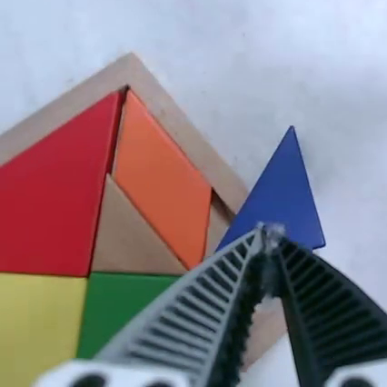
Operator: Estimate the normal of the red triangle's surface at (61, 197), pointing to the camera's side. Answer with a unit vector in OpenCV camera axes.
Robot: x=-0.07, y=-0.14, z=-0.99
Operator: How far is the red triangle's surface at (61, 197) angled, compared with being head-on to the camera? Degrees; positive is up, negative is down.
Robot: 8
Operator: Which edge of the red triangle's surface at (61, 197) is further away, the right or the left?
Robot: left
